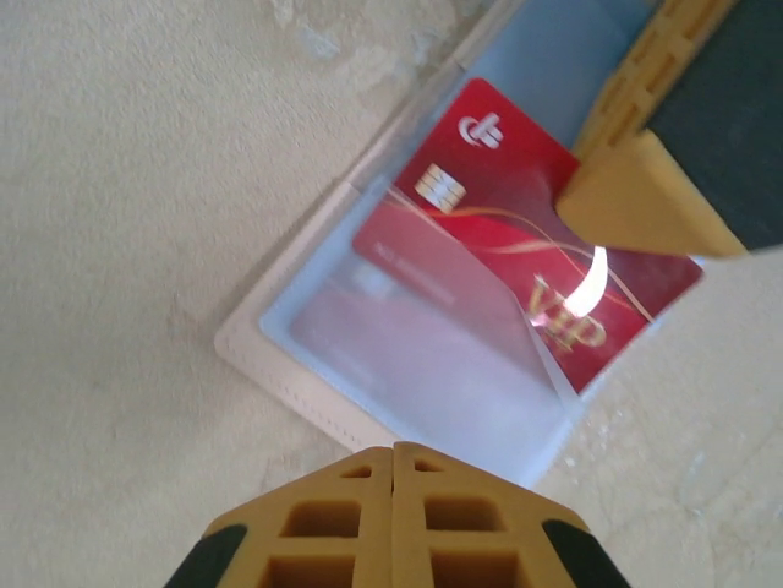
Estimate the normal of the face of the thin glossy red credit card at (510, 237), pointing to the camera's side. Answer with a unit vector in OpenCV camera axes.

x=-0.03, y=0.40, z=-0.92

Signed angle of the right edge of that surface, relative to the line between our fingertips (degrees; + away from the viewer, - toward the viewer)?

-2

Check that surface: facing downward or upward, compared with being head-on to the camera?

down

